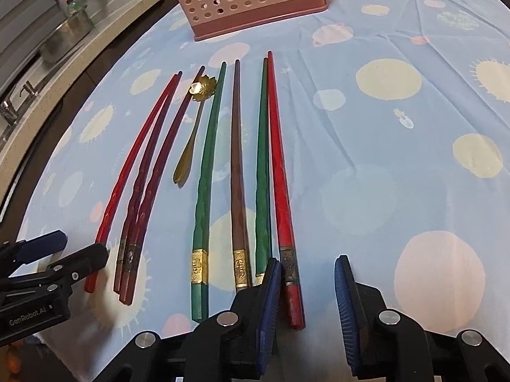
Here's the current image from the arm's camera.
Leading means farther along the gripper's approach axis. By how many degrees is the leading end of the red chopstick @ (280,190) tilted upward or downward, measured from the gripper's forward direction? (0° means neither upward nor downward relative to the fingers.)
44° upward

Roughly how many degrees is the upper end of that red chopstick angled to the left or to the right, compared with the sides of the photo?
6° to the left

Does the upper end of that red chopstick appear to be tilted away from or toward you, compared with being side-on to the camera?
Away from me

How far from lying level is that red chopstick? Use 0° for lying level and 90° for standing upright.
0°

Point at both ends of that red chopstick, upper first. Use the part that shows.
(268,51) and (298,329)

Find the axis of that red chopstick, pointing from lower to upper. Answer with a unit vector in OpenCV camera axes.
(-0.04, -0.83, 0.56)

